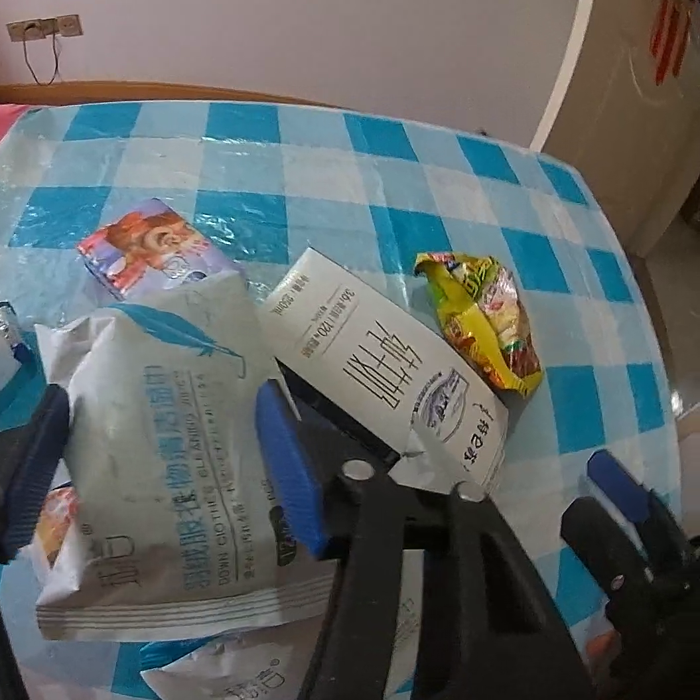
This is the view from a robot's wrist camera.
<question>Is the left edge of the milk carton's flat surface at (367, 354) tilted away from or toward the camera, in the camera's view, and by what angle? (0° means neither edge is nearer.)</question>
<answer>20° toward</answer>
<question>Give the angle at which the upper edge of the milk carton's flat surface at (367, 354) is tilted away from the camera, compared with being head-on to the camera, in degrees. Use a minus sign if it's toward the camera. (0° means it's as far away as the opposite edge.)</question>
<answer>18</answer>
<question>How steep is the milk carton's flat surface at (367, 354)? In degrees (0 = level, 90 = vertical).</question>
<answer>9°</answer>
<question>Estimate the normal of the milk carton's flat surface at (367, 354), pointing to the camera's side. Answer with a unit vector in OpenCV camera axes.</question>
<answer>[0.29, -0.30, -0.91]</answer>
